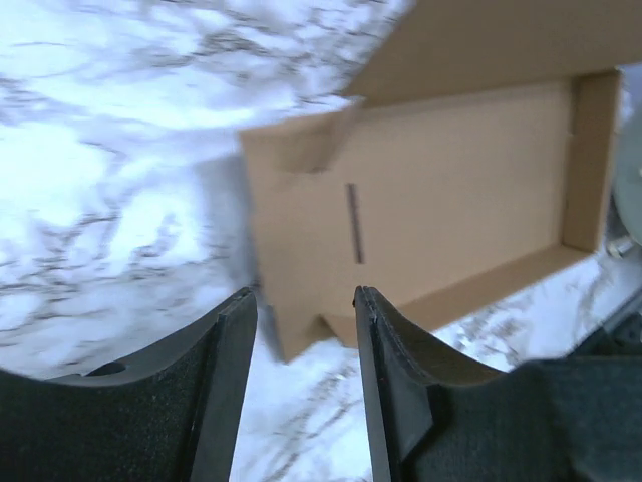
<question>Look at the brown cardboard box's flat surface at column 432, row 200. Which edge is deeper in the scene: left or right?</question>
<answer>the right edge</answer>
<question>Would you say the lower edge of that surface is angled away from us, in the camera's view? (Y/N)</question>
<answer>Y</answer>
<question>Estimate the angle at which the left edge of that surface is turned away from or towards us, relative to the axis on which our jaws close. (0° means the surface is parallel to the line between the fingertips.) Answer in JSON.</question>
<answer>{"direction": "towards", "degrees": 26}</answer>
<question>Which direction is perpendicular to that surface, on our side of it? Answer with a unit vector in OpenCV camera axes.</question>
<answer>[0.44, 0.23, -0.87]</answer>
